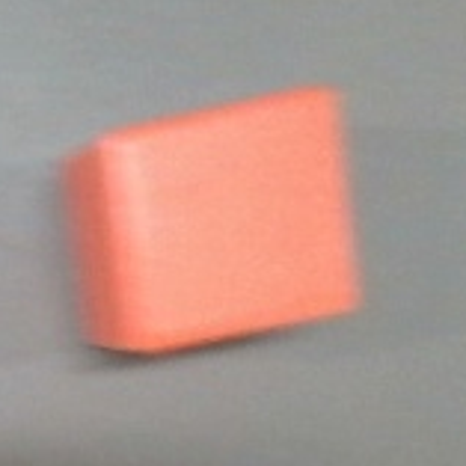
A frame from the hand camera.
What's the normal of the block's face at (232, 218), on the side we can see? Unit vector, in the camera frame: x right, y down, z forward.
x=0.31, y=-0.05, z=-0.95
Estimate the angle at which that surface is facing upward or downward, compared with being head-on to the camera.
up by 4°
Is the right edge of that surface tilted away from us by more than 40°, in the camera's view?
no
